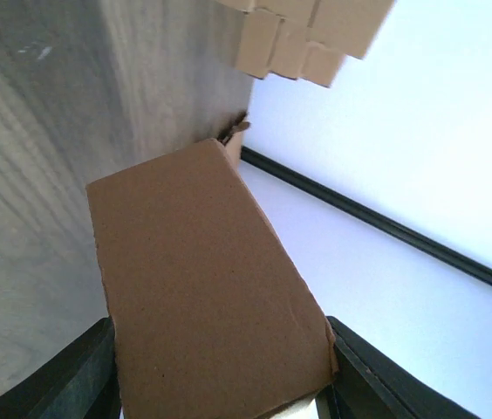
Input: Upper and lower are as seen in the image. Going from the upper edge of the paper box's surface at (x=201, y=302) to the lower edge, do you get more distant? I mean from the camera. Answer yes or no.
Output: No
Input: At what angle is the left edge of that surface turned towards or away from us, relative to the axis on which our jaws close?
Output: Away by 5°
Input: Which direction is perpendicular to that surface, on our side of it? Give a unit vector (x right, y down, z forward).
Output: (-0.03, -0.60, -0.80)
